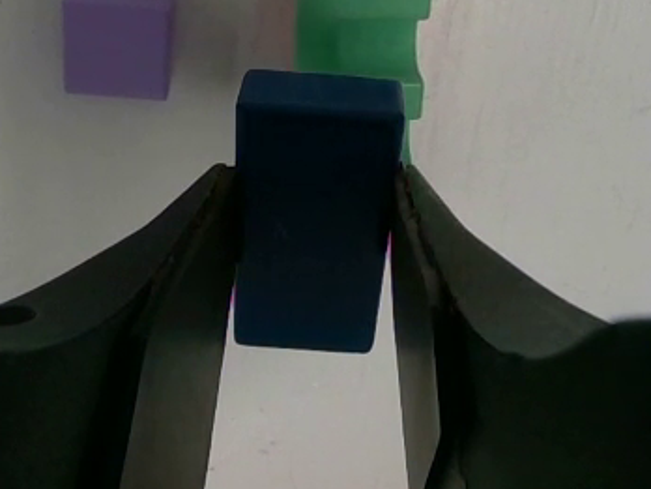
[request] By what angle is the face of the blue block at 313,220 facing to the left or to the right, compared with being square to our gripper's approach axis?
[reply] 0 degrees
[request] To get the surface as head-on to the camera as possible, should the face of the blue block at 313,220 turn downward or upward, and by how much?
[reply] turn it 36 degrees upward
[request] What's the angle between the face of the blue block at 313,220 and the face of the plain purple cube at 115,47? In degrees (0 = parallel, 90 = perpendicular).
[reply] 7 degrees
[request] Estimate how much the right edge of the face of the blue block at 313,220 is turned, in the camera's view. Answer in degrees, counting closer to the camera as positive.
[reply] 3
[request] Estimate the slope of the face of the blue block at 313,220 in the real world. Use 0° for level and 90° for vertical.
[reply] 6 degrees
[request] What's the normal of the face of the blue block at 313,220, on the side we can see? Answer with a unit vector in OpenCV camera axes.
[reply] (-0.02, 0.62, -0.79)
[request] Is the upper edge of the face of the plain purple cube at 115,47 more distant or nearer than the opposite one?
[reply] nearer
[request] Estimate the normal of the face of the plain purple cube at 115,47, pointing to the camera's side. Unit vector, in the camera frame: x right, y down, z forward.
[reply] (0.08, 0.56, -0.82)
